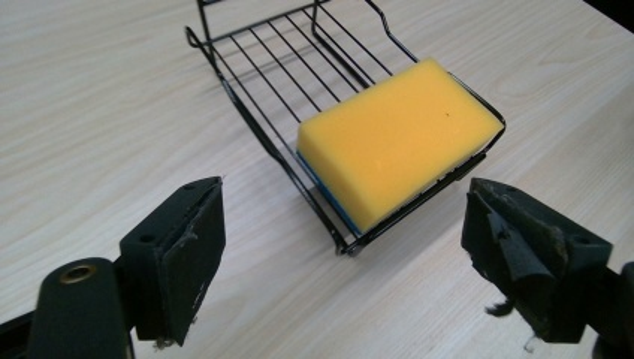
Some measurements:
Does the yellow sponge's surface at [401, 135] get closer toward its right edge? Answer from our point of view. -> No.
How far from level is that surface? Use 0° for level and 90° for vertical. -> 2 degrees.
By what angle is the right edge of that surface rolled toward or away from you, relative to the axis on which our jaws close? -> Away by 7 degrees.
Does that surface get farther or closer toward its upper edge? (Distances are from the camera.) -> Farther.
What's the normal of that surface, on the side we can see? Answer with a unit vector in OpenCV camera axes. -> x=0.12, y=-0.43, z=-0.90
